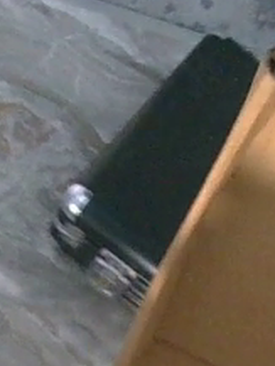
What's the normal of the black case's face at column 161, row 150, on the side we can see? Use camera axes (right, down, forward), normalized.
x=0.34, y=-0.48, z=-0.81
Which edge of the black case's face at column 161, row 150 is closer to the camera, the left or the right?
Left.
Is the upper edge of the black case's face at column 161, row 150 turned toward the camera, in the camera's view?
No.
